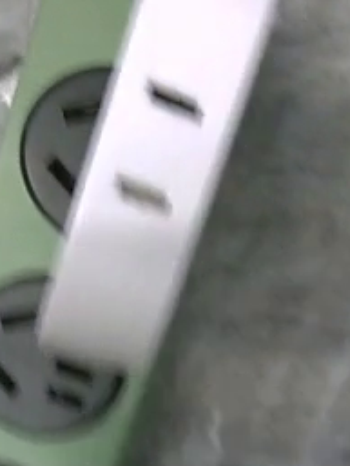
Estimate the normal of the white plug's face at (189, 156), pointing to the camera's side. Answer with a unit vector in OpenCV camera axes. x=0.05, y=0.01, z=-1.00
